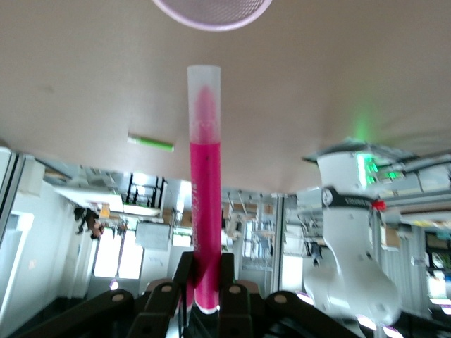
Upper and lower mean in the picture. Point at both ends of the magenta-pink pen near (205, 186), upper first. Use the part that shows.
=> (204, 65) and (207, 313)
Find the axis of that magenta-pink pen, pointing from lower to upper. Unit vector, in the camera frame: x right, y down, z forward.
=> x=0.00, y=-0.99, z=-0.16
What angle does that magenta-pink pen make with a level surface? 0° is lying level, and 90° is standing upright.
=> 65 degrees
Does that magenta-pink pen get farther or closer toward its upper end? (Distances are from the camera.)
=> Closer
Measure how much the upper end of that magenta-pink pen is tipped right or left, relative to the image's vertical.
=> 1 degree left
